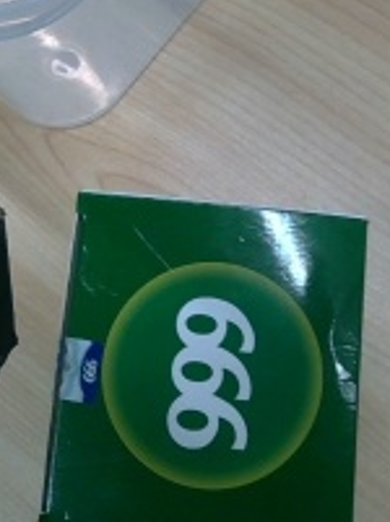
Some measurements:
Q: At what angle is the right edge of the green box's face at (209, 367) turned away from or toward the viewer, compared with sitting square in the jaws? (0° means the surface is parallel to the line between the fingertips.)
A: Away by 1°.
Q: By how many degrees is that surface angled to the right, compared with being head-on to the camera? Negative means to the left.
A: 4
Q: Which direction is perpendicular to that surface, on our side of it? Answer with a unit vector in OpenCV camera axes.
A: x=0.04, y=-0.07, z=-1.00
